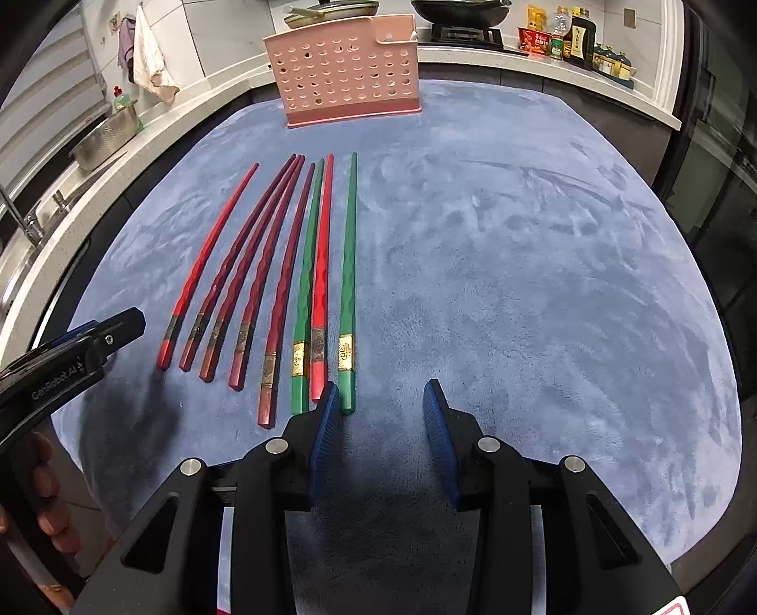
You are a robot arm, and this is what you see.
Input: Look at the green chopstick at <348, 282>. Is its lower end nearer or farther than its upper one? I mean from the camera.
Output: nearer
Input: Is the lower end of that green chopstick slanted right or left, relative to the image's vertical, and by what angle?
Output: left by 2°
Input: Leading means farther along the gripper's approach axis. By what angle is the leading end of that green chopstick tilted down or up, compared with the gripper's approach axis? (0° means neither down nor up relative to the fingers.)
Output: up by 43°
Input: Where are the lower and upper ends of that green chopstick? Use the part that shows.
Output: <346, 414> and <355, 152>
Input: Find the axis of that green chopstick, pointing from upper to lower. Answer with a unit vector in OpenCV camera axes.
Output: x=0.04, y=0.83, z=-0.56
